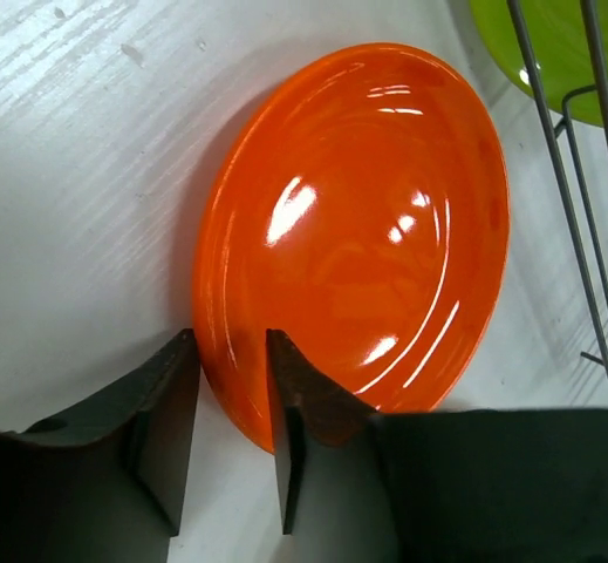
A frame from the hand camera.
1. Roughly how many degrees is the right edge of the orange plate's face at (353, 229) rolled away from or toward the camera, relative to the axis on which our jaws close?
28 degrees away from the camera
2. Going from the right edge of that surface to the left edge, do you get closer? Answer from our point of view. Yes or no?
yes
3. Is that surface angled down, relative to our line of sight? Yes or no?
yes
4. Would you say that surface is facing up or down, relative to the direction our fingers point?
up
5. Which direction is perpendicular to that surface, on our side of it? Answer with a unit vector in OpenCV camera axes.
[0.57, 0.24, -0.79]
